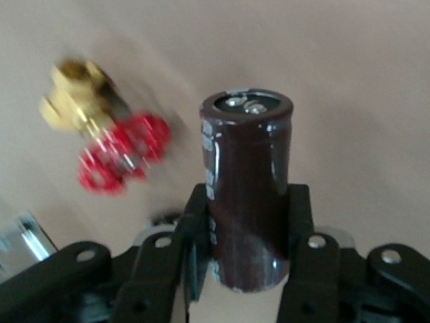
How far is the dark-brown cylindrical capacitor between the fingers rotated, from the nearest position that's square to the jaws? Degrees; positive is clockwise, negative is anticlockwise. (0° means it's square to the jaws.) 2
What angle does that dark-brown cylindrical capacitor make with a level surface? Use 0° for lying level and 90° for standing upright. 3 deg.
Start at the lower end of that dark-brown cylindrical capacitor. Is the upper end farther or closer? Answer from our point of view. Closer.
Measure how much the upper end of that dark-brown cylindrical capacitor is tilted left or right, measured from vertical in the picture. 0 deg.
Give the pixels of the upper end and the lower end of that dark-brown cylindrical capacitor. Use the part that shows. (249, 90) and (249, 292)
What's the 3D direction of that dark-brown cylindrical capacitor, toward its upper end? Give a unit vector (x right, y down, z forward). (-0.03, -0.90, -0.44)
